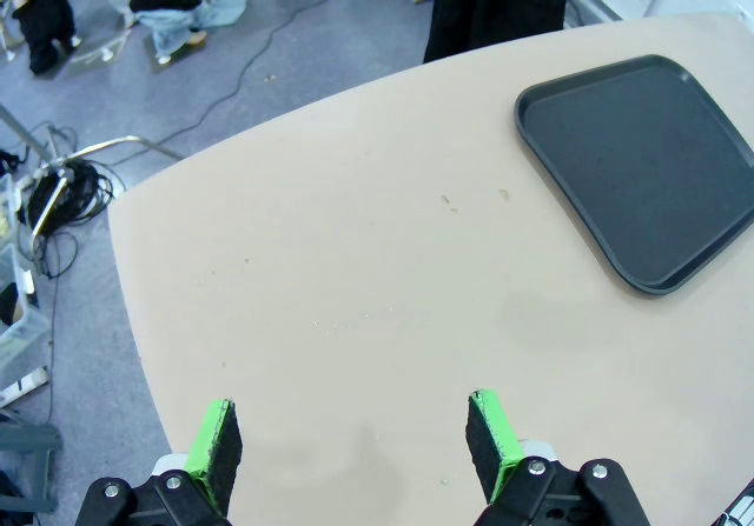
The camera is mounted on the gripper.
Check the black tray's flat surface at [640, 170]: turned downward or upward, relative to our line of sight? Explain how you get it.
Normal (right, down, forward): (-0.04, -0.35, -0.94)
Result: Upward.
